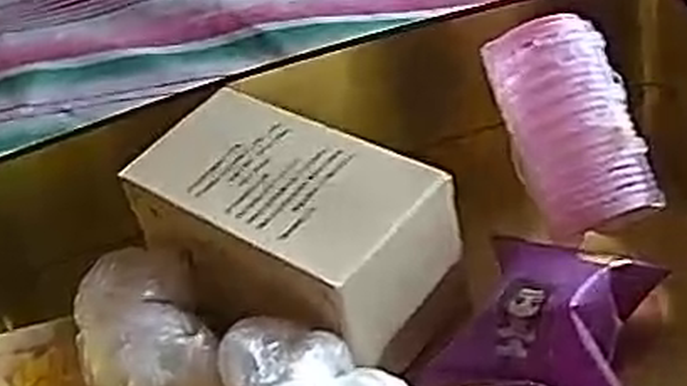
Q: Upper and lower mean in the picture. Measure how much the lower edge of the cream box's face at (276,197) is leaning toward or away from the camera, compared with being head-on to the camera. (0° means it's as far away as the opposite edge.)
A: toward by 48 degrees
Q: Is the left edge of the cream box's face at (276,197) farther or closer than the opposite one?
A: farther
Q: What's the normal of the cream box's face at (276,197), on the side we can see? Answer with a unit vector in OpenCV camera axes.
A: [-0.21, -0.72, -0.66]
